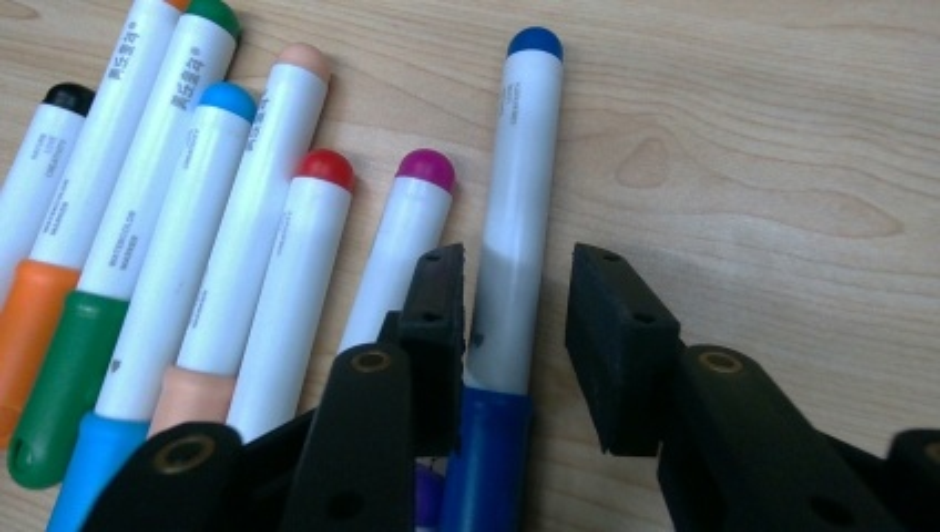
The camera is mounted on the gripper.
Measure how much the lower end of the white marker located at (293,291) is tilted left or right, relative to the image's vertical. 15 deg left.
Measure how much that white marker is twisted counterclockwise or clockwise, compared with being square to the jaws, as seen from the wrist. 12 deg clockwise.
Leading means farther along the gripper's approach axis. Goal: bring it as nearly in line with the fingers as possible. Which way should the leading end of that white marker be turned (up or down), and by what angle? Turn it 62 deg down.
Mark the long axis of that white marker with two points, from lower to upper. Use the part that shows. (254,441) and (330,151)
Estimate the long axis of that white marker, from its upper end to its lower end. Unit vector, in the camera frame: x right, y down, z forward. (-0.19, 0.97, -0.17)
